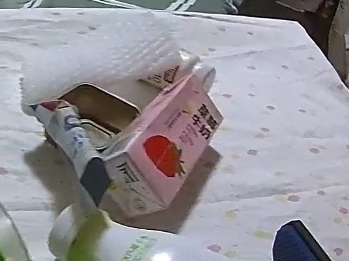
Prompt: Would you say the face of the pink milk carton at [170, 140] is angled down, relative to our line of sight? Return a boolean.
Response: false

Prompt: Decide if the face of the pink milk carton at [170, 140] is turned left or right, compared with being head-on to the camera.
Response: right

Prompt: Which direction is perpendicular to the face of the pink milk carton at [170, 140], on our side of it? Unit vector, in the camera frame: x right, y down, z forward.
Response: [0.72, -0.37, -0.59]

